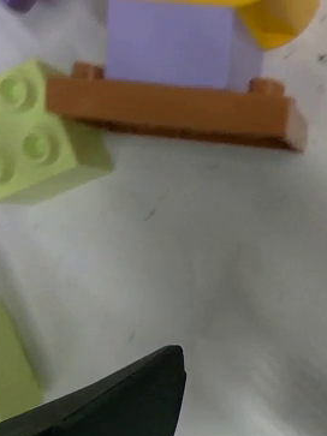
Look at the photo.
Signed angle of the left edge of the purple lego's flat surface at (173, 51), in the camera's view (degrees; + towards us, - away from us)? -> -23
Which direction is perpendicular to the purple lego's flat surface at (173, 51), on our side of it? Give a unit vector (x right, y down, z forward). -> [-0.41, 0.01, -0.91]
